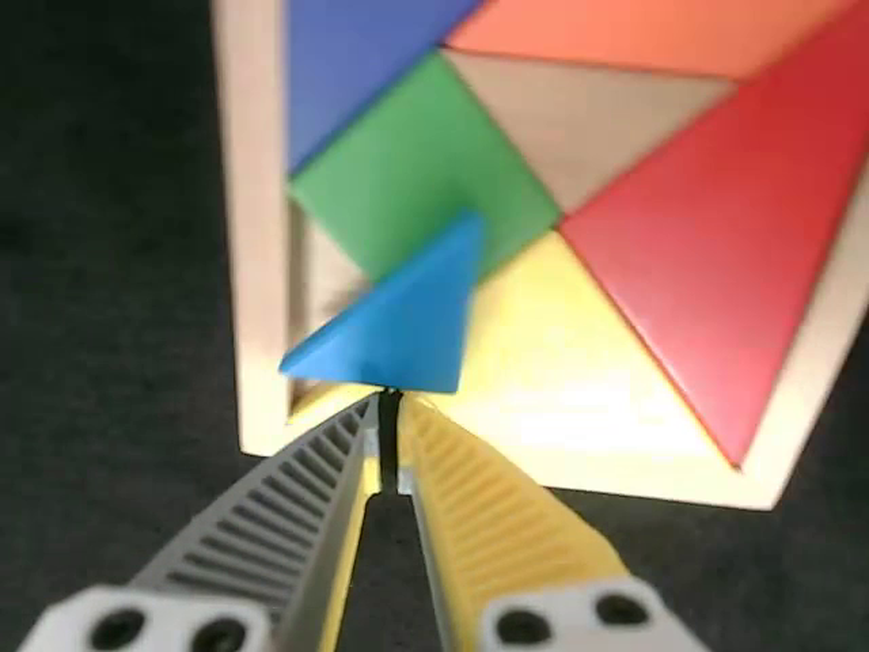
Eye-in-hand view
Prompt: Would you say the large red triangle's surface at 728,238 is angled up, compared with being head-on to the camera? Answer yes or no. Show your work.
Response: Normal (right, down, forward): x=-0.02, y=0.46, z=-0.89
Result: no

